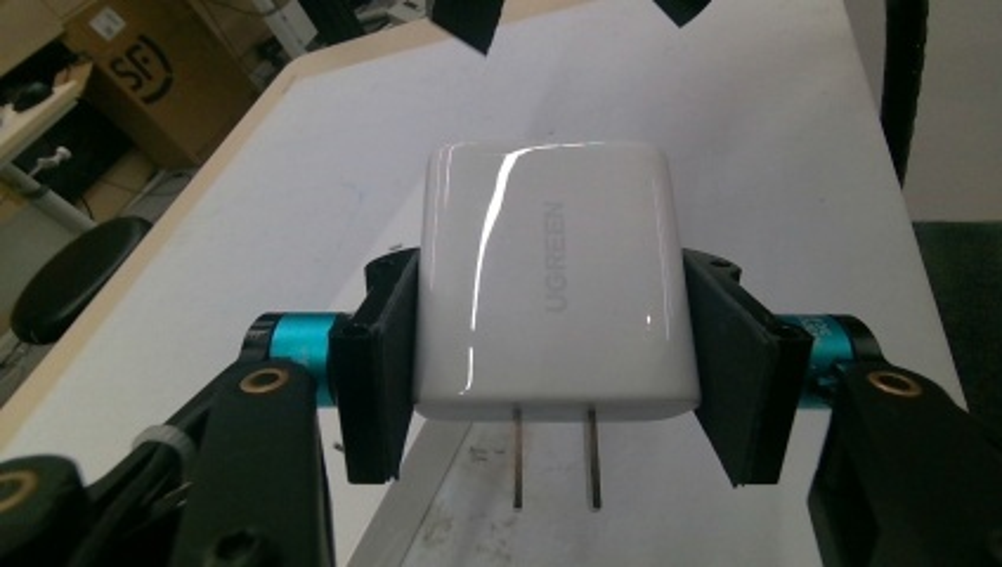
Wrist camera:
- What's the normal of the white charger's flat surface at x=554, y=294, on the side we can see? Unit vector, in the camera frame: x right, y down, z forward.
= x=-0.06, y=-0.39, z=-0.92
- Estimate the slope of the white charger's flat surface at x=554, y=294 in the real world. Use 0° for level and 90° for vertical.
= 26°
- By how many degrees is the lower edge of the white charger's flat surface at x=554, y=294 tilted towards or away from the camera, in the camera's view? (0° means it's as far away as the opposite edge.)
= 22° towards the camera
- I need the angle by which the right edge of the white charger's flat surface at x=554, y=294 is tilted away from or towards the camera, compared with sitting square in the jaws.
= 4° towards the camera
